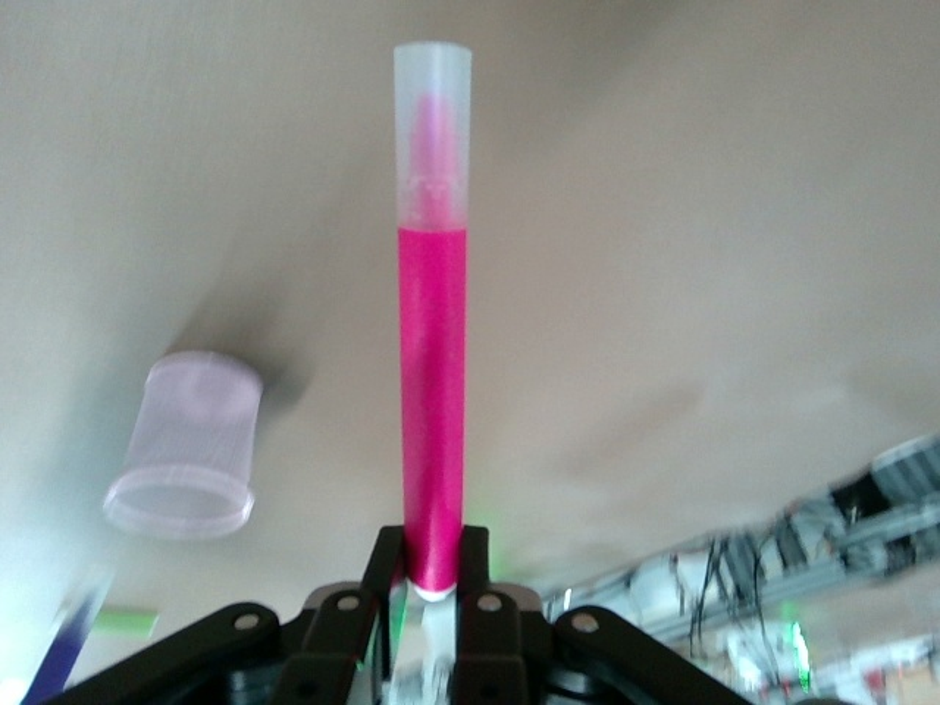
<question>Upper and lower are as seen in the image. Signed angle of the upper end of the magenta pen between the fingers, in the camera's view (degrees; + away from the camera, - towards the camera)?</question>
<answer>-22</answer>
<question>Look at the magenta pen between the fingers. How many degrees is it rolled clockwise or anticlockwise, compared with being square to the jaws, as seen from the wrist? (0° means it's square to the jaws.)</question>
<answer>clockwise by 2 deg</answer>
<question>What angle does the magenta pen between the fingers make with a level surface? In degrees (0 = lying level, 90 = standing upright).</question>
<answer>31 deg</answer>
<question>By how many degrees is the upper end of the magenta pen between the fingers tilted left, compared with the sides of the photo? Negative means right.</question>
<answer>0</answer>
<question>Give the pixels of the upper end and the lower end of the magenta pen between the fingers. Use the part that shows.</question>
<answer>436,43 and 432,600</answer>
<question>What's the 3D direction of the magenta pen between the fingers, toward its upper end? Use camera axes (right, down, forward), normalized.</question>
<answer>[0.03, -0.94, -0.34]</answer>
